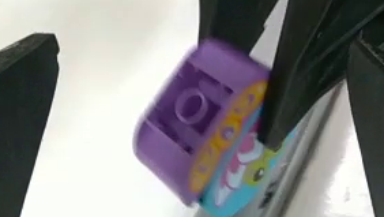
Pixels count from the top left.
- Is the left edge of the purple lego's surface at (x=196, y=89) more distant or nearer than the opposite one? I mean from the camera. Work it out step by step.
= Normal (right, down, forward): x=-0.41, y=-0.34, z=-0.85
Result: More distant
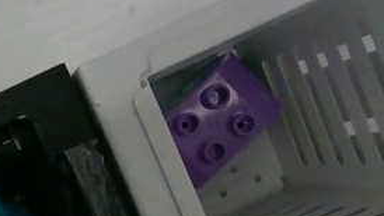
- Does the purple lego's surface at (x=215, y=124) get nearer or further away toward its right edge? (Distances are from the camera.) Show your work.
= Normal (right, down, forward): x=0.42, y=-0.15, z=-0.90
Result: Further away
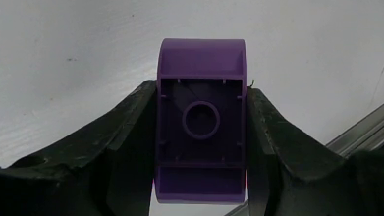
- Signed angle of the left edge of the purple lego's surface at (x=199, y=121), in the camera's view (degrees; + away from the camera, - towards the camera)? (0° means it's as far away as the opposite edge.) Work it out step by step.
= Normal (right, down, forward): x=-0.08, y=-0.04, z=-1.00
Result: 4
